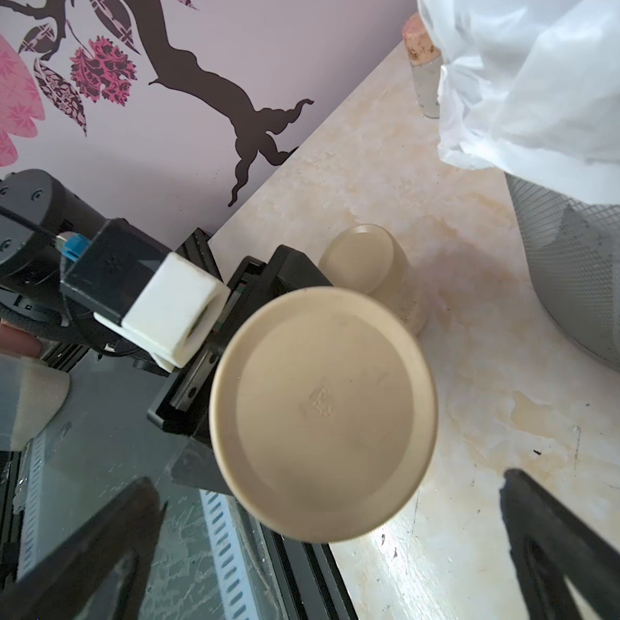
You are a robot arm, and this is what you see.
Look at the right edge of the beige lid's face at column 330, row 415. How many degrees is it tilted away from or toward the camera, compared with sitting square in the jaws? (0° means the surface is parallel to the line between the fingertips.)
2° toward
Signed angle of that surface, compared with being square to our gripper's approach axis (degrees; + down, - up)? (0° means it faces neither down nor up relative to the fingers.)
-42
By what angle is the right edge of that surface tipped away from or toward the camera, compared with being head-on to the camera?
2° toward
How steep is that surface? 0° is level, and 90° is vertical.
31°
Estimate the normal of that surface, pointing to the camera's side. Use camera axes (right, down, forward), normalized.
x=-0.09, y=-0.23, z=-0.97
